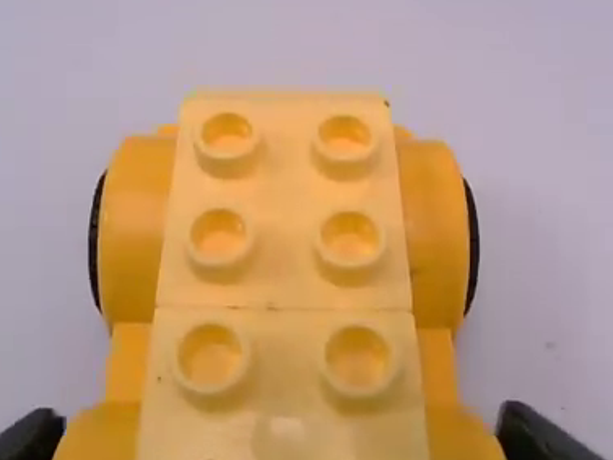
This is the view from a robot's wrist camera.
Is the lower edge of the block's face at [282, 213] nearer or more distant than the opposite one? Nearer
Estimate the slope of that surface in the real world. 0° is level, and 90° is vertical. 3 degrees
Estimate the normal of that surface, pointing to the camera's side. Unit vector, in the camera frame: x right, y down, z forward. [0.03, -0.50, -0.87]
